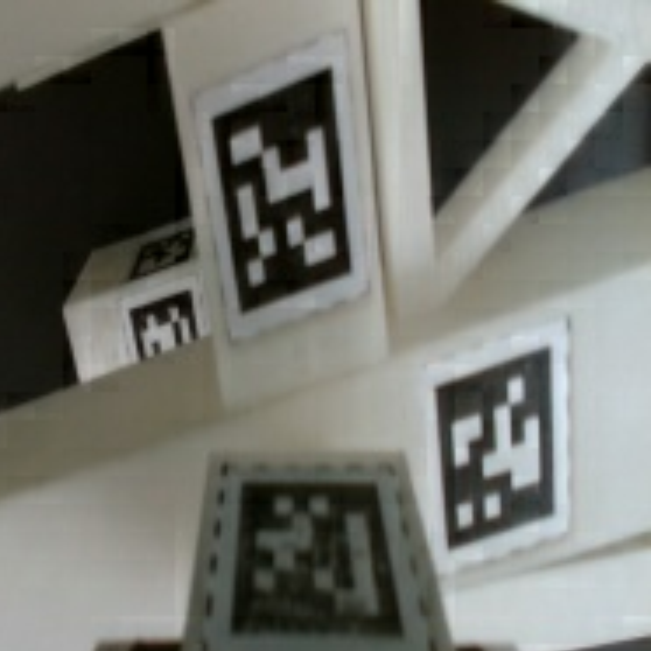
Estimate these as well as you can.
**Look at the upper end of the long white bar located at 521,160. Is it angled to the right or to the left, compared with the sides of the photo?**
right

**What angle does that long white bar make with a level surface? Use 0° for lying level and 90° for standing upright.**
4°

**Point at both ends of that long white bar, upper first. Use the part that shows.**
627,29 and 430,273

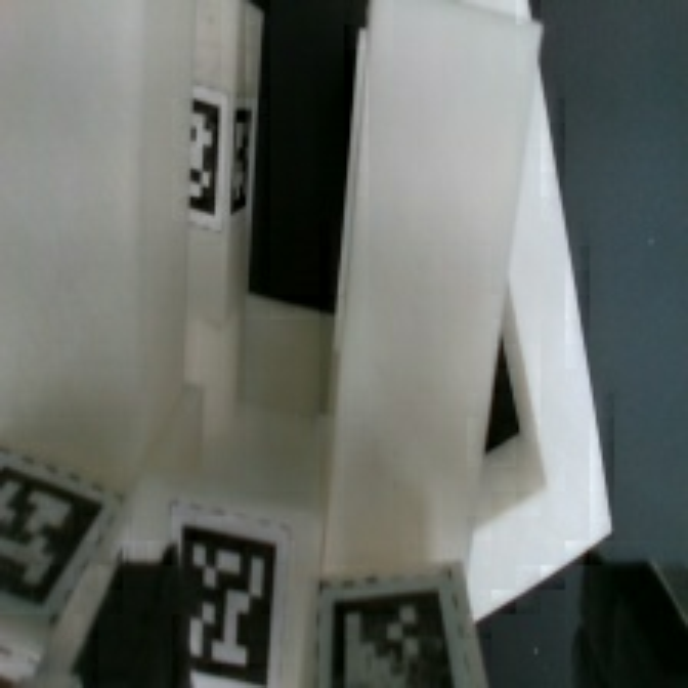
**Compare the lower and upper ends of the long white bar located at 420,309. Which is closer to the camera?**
upper

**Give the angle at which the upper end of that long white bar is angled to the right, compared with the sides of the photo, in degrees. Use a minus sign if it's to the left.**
7

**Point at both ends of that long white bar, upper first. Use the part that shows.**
458,0 and 384,602

